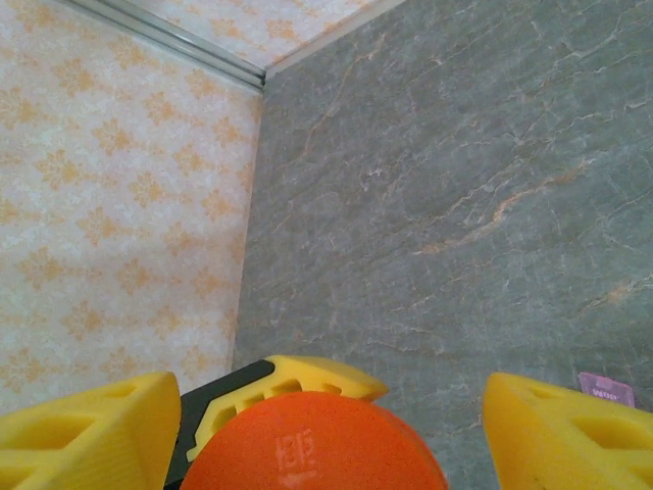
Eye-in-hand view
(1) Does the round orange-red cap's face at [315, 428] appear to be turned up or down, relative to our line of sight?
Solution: up
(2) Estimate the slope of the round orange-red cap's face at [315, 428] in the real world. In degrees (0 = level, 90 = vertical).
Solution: 39 deg
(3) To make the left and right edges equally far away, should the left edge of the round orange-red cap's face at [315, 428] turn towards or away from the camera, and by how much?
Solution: turn it 17 deg towards the camera
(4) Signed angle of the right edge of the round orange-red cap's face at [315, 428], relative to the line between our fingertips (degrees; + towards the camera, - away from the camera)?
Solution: 14
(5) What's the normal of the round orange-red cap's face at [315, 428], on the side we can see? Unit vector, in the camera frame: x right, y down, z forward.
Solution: x=-0.26, y=-0.59, z=-0.76
